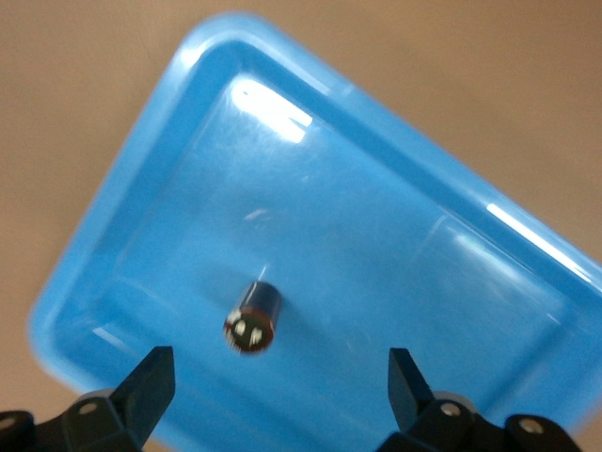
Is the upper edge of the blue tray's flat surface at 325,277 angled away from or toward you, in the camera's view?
toward me

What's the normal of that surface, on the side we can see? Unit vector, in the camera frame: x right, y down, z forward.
x=-0.05, y=0.18, z=-0.98

